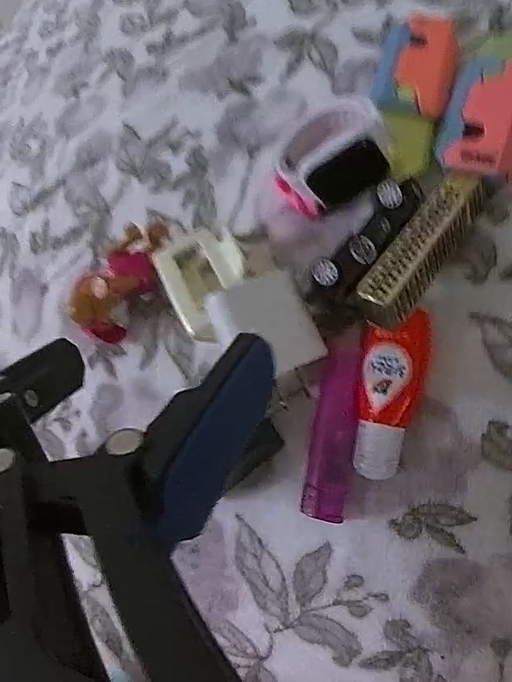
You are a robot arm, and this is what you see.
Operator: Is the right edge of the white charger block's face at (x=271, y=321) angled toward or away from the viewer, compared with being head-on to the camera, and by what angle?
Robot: Away by 7°.
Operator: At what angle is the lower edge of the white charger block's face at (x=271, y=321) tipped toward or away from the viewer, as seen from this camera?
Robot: Toward by 3°.
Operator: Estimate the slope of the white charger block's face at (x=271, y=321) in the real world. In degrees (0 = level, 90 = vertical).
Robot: 38°.
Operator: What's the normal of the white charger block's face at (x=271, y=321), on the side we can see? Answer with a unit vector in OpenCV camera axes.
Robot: [0.09, -0.01, -1.00]
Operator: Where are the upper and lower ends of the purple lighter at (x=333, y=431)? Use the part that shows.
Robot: (x=347, y=340) and (x=322, y=521)
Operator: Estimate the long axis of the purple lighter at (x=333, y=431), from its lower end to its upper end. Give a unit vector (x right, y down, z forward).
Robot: [0.22, -0.97, 0.14]
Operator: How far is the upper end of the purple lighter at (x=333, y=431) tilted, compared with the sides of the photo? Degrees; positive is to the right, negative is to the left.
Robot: 8
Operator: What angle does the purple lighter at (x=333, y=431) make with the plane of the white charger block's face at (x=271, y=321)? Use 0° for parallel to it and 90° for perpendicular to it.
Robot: 6°.
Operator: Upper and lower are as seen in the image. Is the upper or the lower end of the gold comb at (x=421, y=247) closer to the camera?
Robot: Lower.
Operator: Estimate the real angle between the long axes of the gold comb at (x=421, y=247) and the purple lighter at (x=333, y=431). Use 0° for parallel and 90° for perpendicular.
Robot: 26°.
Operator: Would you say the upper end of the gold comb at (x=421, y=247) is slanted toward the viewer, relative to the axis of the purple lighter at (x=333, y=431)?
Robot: No.
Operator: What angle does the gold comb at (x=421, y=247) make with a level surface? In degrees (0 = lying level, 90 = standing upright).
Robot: 20°.
